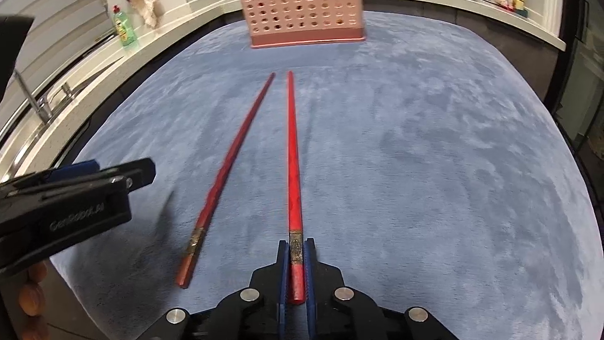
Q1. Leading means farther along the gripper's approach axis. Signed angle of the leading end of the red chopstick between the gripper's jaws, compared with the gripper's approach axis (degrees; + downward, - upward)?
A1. -37

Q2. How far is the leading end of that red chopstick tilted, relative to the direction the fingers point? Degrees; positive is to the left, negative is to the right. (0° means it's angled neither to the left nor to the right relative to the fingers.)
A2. 2

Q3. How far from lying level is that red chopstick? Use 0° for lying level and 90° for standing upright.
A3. 2 degrees

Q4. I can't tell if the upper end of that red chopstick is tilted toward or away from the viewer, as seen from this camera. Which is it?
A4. Away

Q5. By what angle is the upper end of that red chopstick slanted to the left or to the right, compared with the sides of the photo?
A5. 2 degrees left

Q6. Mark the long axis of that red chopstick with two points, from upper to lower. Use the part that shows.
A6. <290, 71> and <298, 304>

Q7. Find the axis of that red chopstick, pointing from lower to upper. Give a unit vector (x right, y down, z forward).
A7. (-0.05, -0.73, 0.68)

